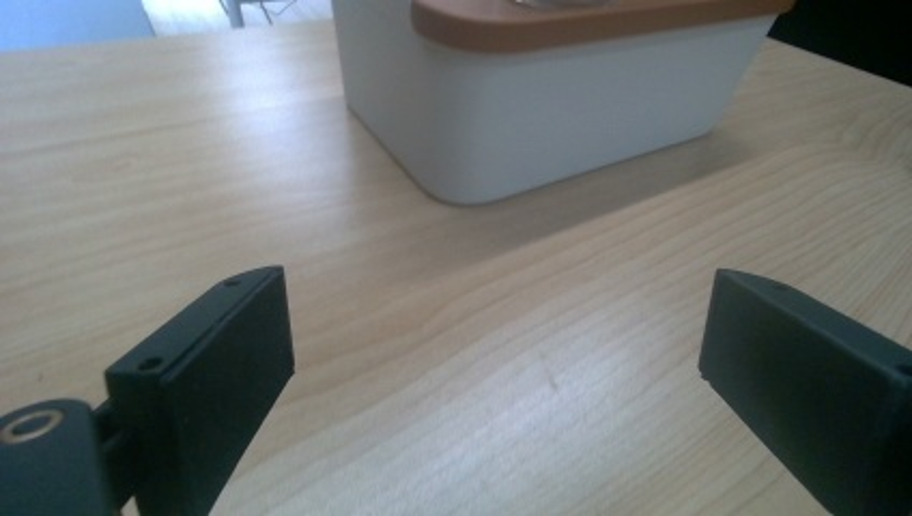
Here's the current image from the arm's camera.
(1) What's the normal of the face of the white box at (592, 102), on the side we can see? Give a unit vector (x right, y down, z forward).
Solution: [0.52, 0.65, -0.56]
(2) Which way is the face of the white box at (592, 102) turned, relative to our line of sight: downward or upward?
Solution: Down
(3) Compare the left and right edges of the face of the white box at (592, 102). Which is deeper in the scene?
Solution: Right
